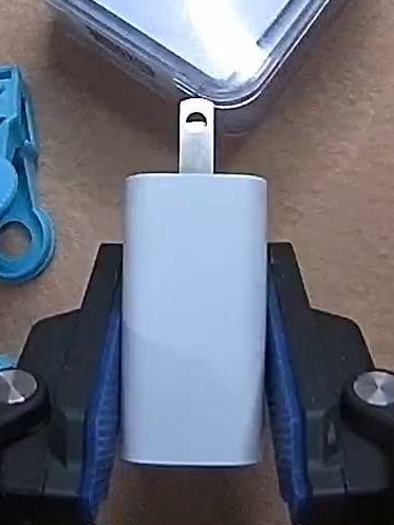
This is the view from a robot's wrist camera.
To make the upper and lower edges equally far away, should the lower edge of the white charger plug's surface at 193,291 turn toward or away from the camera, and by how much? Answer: Turn it away from the camera by 4 deg
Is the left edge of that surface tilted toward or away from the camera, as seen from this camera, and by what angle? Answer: Away from the camera by 2 deg
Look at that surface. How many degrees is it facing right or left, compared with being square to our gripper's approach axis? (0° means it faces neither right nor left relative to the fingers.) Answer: Left by 3 deg
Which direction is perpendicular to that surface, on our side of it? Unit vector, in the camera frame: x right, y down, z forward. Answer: [-0.03, -0.11, -0.99]
